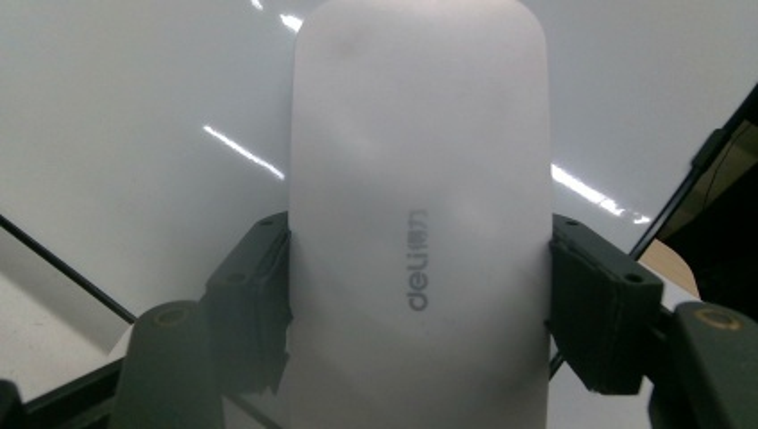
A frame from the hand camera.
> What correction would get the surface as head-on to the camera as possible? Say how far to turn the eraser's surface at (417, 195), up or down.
Turn it 9 degrees down.
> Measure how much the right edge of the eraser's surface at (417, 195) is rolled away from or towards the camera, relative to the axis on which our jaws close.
2 degrees towards.
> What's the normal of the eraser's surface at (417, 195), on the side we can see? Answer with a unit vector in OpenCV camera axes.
(-0.03, -0.10, -0.99)
